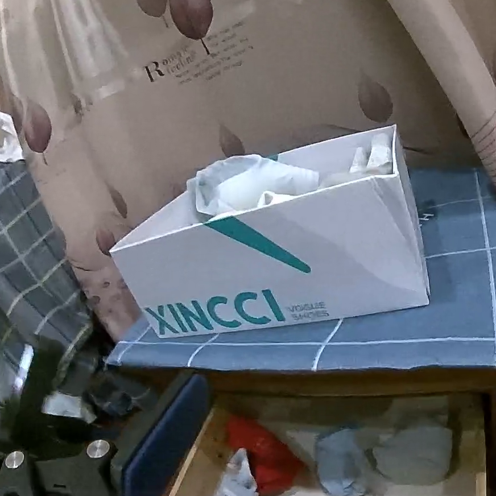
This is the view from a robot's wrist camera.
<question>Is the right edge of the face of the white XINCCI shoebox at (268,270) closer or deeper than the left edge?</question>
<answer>closer</answer>
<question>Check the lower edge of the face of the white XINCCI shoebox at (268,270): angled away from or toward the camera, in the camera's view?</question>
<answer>away</answer>
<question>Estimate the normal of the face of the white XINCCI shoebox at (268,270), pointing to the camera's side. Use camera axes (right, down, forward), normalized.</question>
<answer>[-0.35, 0.51, -0.78]</answer>
